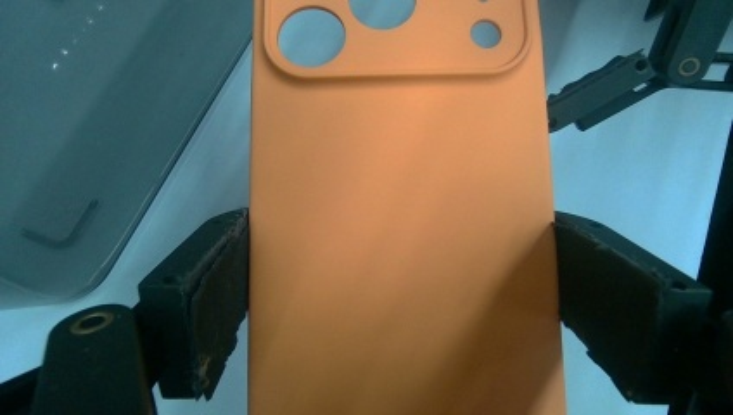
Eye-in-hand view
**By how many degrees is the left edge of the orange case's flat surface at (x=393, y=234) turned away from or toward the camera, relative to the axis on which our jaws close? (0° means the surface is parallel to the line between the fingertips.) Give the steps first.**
Normal (right, down, forward): (0.00, -0.06, -1.00)
Line between the fingertips: (1.00, 0.00, 0.00)
Result: 0°

